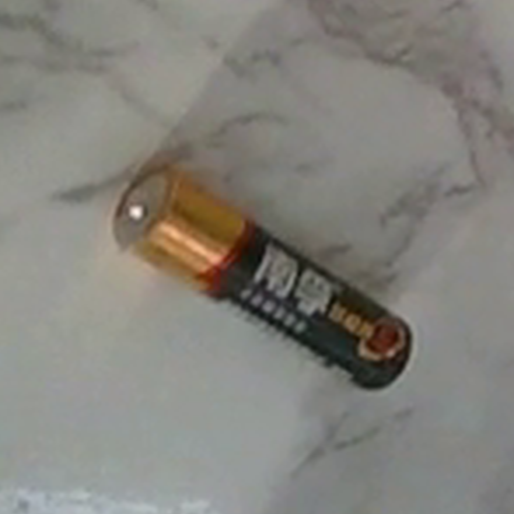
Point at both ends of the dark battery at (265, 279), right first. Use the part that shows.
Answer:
(407, 365) and (123, 192)
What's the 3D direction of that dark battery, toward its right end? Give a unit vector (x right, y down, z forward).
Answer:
[0.73, 0.45, 0.52]
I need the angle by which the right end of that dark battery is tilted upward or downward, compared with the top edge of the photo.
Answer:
Down by 31 degrees.
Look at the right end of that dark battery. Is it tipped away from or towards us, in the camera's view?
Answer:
Away.
